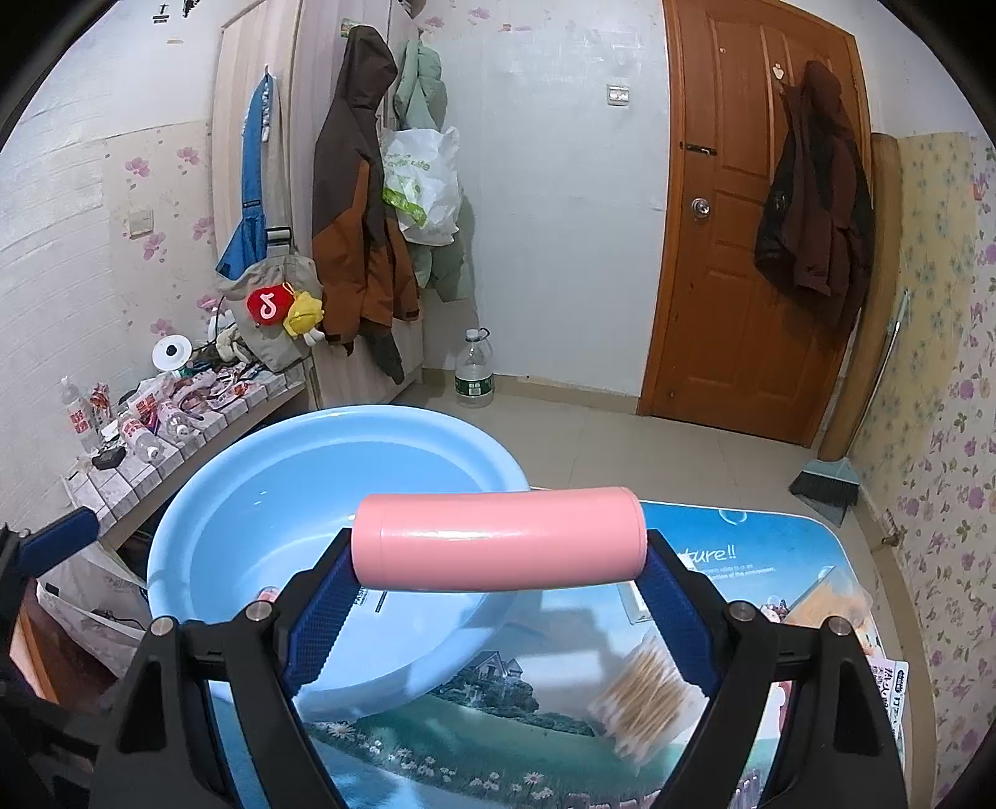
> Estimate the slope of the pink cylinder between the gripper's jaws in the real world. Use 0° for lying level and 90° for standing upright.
2°.
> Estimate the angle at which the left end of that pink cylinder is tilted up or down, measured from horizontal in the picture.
Down by 1°.
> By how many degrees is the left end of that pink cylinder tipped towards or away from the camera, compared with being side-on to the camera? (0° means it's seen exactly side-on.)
0°.
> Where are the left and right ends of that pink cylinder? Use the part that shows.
(351, 541) and (646, 534)
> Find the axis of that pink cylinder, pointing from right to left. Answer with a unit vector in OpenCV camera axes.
x=-1.00, y=0.02, z=-0.01
